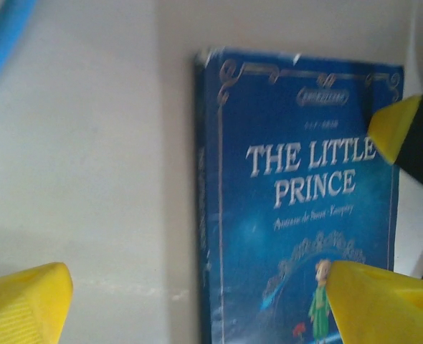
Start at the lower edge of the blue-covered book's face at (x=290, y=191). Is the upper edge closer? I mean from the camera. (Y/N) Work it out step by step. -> Normal (right, down, forward): x=0.47, y=0.15, z=-0.87
Result: Y
